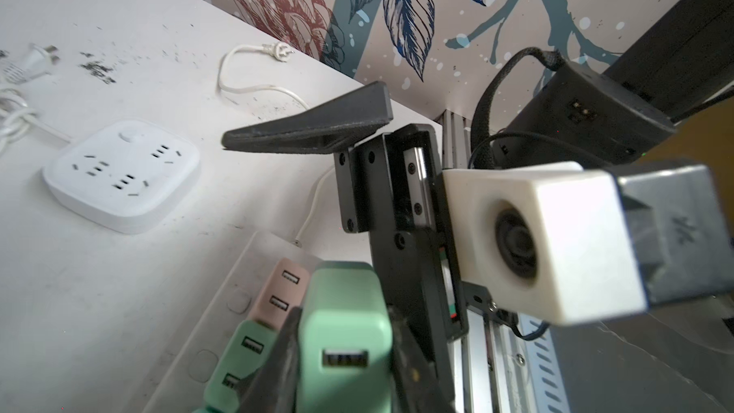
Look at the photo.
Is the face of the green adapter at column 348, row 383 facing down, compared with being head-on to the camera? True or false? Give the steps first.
Normal (right, down, forward): [0.12, 0.15, -0.98]
Result: true
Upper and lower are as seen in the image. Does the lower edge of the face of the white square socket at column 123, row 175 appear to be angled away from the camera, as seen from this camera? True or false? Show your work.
Normal (right, down, forward): [0.40, -0.54, -0.74]
Result: false
